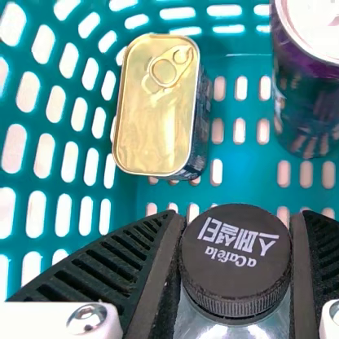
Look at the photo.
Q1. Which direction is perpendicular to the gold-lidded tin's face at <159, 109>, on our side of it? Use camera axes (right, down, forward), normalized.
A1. (-0.35, -0.18, -0.92)

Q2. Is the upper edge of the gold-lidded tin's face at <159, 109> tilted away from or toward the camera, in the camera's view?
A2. away

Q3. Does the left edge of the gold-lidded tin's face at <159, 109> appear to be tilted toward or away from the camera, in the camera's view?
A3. away

